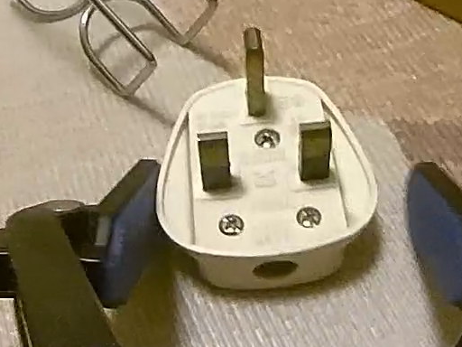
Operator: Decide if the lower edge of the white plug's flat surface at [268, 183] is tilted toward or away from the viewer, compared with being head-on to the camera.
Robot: Toward the viewer
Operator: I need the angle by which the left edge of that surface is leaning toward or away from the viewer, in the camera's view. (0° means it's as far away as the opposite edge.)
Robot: Away from the viewer by 2 degrees
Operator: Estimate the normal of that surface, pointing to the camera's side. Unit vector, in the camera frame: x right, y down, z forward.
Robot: x=-0.07, y=-0.54, z=-0.84
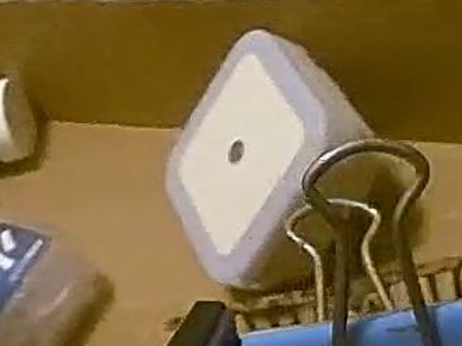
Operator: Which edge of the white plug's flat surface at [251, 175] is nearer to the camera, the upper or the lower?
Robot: The lower edge
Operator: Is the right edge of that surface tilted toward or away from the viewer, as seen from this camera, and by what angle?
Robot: Toward the viewer by 52 degrees
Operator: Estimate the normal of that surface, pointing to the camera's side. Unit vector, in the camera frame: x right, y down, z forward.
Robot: x=-0.78, y=-0.21, z=-0.59
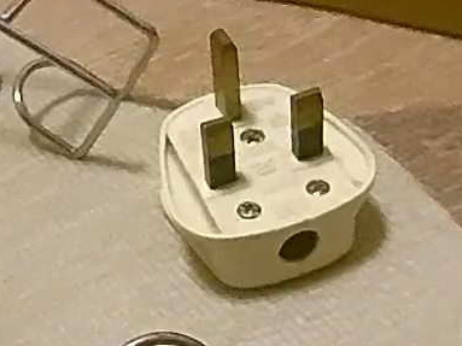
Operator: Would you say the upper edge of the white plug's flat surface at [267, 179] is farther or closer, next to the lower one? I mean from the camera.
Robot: Farther
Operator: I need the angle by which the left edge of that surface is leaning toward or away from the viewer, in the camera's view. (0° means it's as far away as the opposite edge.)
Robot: Away from the viewer by 3 degrees
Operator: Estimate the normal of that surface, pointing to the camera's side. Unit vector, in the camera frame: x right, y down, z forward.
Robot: x=-0.06, y=-0.72, z=-0.69
